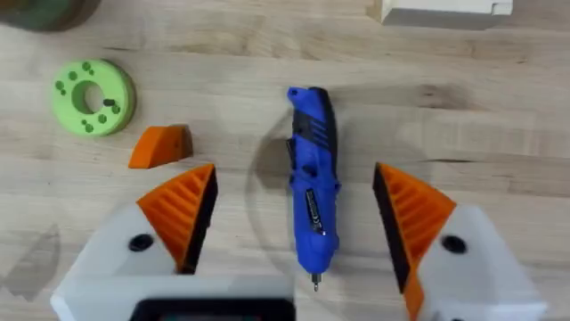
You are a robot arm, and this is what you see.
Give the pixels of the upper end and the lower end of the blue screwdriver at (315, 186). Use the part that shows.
(313, 86) and (317, 291)
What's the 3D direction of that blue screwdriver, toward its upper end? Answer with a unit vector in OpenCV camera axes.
x=-0.02, y=-1.00, z=-0.04
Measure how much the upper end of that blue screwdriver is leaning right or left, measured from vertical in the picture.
1 degree left
